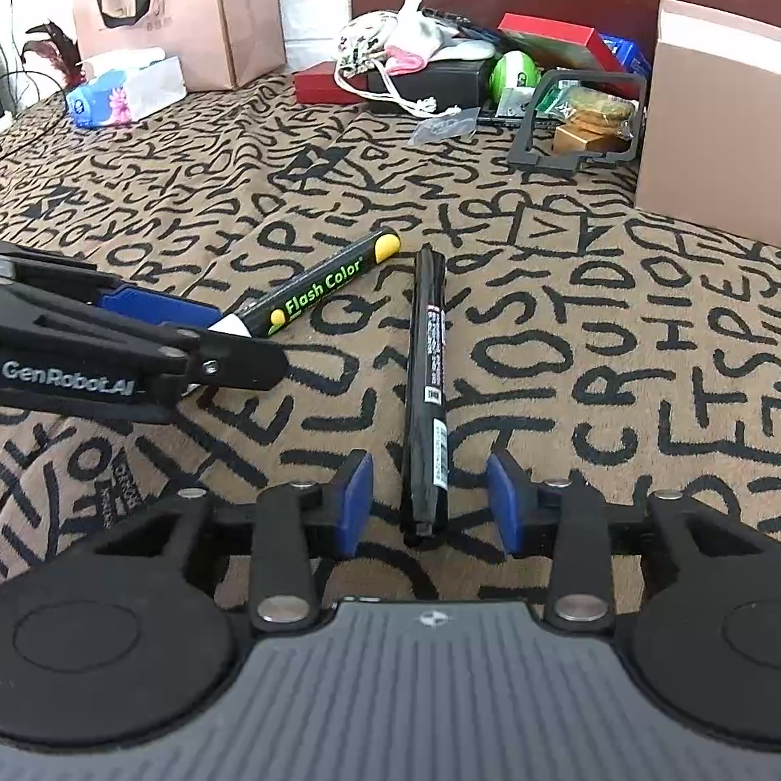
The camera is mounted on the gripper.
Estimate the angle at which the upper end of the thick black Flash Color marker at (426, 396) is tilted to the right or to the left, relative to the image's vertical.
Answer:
right by 2 degrees
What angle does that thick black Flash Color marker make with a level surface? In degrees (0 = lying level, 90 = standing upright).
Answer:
0 degrees
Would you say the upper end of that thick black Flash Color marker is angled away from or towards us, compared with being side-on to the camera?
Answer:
away
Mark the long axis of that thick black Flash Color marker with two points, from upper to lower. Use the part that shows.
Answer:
(430, 244) and (422, 546)
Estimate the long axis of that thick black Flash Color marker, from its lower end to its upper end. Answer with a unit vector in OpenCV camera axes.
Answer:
[0.07, -0.76, 0.64]
